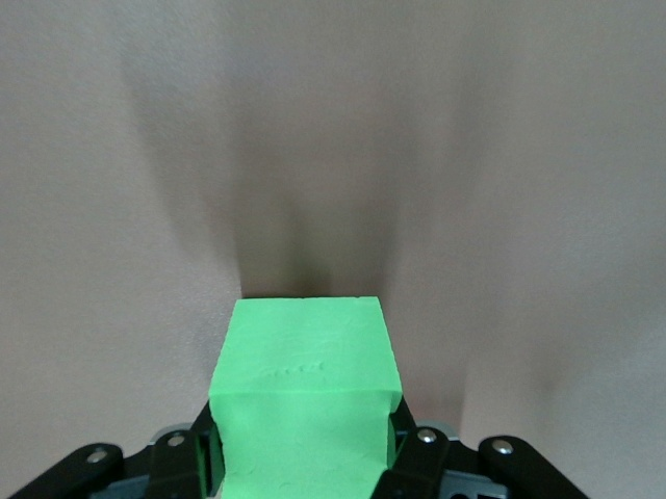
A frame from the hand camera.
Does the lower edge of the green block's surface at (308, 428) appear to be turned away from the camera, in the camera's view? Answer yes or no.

yes

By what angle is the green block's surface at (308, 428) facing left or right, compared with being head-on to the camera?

2° right

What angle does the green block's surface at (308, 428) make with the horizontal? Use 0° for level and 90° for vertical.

8°

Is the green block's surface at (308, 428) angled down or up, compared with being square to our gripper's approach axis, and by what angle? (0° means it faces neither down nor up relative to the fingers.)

8° down

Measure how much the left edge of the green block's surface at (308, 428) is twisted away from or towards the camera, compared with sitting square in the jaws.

4° towards

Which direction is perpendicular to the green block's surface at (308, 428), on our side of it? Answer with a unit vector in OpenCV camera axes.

[0.07, 0.25, -0.97]

